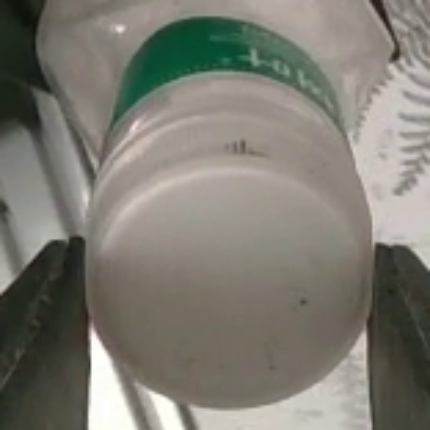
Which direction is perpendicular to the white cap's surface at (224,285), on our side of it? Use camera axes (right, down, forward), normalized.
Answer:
(-0.02, 0.44, -0.90)
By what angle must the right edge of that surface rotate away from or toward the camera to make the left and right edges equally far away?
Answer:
0 degrees
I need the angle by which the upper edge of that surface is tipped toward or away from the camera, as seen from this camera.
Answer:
30 degrees toward
